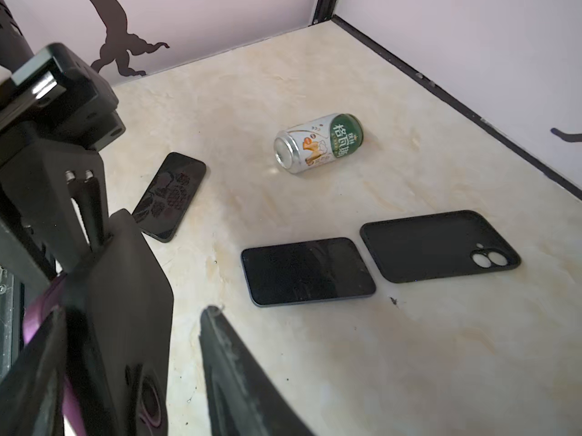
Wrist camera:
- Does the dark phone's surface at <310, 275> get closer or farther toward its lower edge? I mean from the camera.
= Closer.
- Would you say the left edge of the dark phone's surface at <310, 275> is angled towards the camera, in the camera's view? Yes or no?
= Yes.
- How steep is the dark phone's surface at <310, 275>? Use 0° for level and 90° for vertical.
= 2°.
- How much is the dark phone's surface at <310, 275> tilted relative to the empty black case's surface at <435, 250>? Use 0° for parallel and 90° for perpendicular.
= 2°.
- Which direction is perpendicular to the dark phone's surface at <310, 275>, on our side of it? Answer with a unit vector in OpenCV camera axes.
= x=0.18, y=-0.52, z=-0.83
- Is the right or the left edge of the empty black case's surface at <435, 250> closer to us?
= The left edge.
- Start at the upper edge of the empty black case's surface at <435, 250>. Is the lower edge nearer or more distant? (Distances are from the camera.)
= Nearer.
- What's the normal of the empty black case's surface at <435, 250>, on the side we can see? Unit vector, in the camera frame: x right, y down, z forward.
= x=0.21, y=-0.50, z=-0.84
